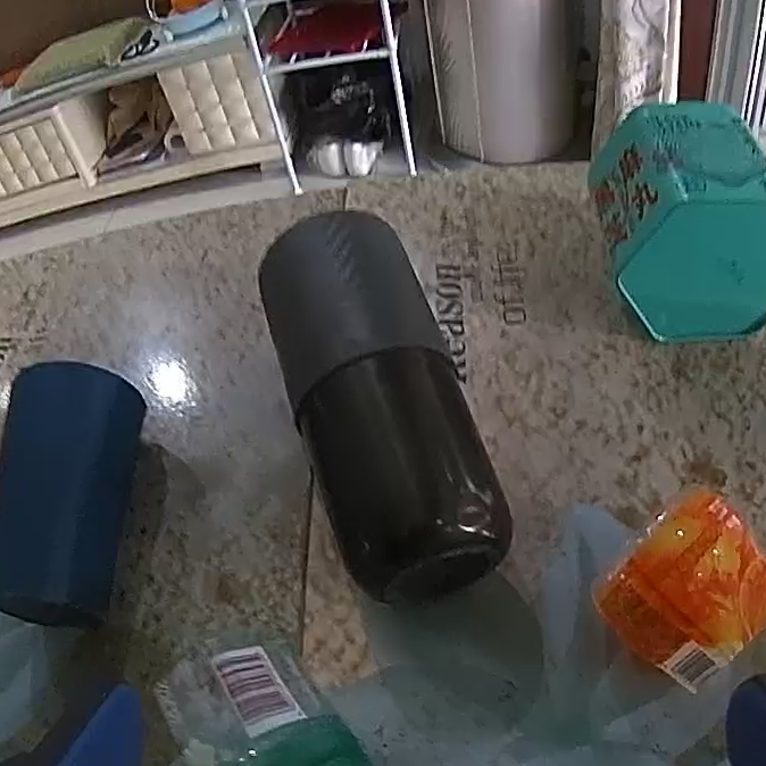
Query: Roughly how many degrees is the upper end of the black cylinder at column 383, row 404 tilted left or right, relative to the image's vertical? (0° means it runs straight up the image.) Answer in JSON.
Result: {"direction": "left", "degrees": 18}
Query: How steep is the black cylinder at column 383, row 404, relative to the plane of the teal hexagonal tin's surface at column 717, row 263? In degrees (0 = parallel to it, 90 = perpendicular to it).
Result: 73°
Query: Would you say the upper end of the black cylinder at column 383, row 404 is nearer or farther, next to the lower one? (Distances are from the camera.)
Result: Farther
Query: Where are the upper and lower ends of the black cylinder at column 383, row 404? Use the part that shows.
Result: column 319, row 212 and column 448, row 597
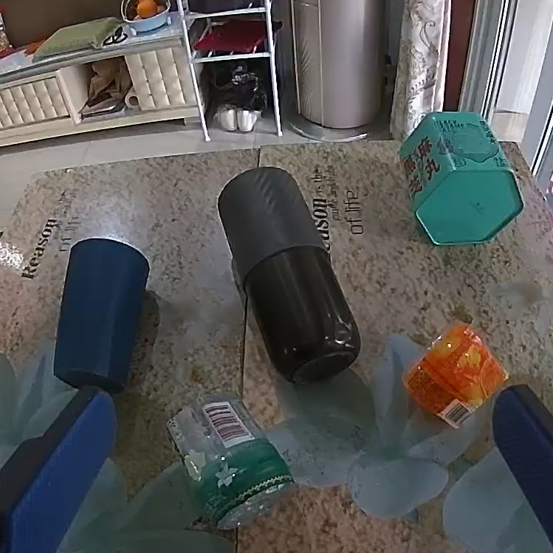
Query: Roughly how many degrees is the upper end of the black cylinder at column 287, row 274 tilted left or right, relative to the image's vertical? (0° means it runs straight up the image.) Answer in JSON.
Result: {"direction": "left", "degrees": 19}
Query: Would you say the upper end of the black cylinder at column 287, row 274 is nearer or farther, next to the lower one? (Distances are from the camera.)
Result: Farther
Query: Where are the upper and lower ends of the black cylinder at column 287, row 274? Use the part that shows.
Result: column 252, row 169 and column 323, row 379
